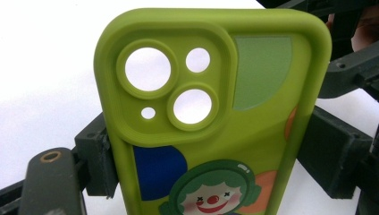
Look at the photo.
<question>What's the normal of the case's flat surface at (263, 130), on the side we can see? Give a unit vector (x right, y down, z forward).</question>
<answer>[0.16, 0.44, -0.88]</answer>
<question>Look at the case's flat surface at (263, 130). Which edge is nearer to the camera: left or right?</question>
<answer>left</answer>
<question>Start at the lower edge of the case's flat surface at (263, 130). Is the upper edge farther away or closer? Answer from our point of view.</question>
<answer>closer</answer>
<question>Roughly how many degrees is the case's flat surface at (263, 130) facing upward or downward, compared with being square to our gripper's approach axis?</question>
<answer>down by 9°</answer>
